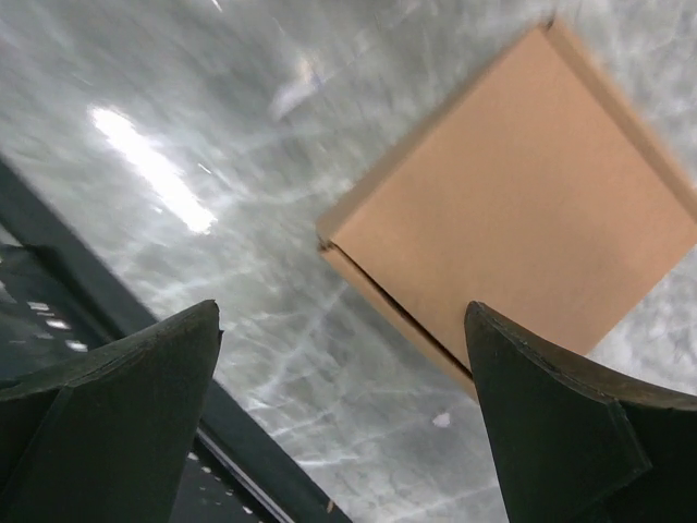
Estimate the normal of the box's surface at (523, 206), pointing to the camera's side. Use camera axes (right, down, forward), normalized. (0.07, 0.15, -0.99)
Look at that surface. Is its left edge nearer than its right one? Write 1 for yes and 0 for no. 1
